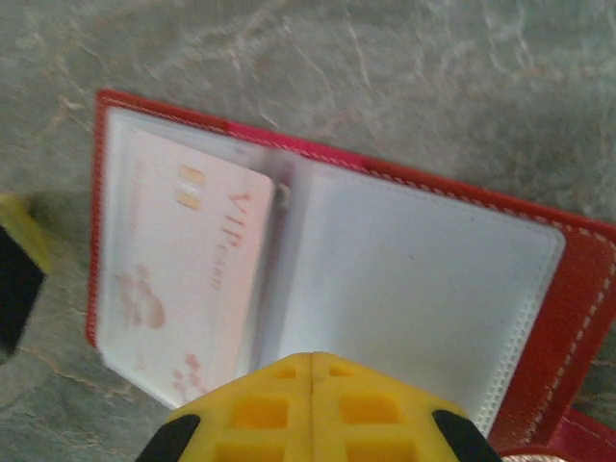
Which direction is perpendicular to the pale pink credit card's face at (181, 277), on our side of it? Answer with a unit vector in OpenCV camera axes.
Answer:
[-0.49, 0.16, -0.86]
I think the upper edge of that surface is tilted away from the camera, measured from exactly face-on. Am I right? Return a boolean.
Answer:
False
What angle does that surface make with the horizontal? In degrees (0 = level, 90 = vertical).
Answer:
1°.
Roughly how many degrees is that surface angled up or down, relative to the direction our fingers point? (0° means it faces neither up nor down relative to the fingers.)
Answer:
16° up.
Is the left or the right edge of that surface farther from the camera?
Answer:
The left edge.
